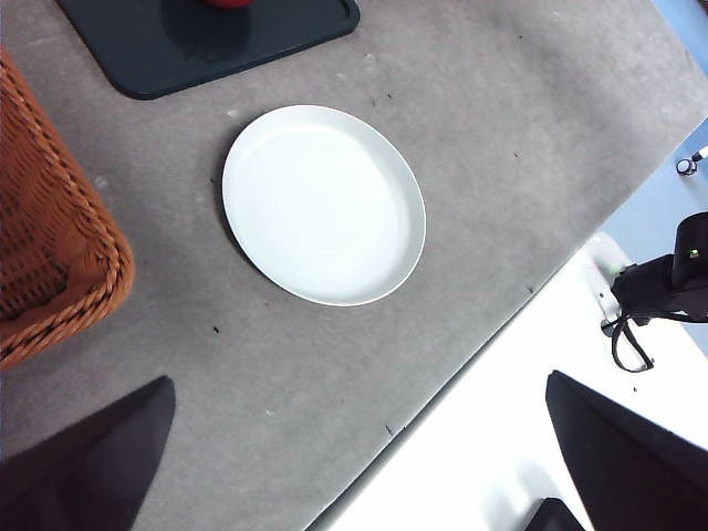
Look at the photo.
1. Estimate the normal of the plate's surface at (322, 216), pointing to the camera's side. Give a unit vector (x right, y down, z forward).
[0.41, -0.30, -0.86]
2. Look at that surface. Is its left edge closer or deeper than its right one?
closer
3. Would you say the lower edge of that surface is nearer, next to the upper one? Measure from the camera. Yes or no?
yes
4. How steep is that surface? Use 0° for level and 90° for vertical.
0°
